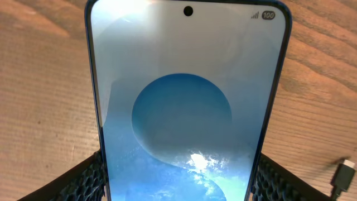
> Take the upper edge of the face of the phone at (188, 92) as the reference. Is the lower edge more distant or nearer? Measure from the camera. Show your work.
Normal (right, down, forward): x=-0.03, y=0.33, z=-0.94
Result: More distant
